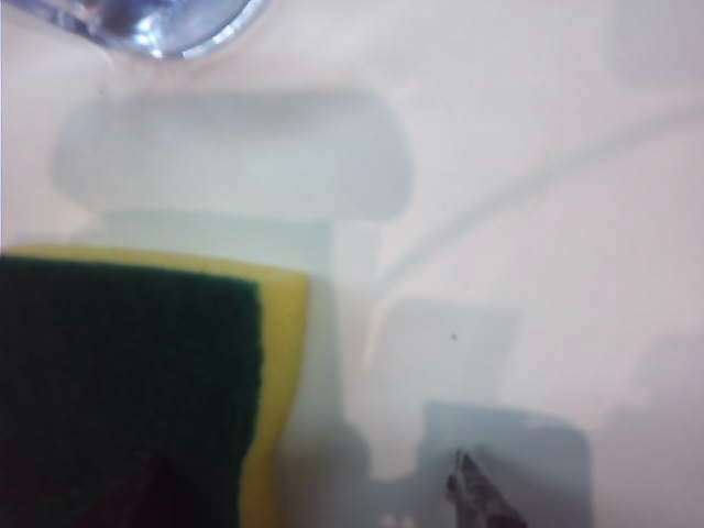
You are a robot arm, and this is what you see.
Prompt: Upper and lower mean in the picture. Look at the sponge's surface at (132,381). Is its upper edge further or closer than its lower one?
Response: Closer

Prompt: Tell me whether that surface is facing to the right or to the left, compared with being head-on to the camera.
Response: Left

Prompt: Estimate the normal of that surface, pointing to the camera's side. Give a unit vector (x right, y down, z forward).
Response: x=-0.23, y=0.12, z=-0.96

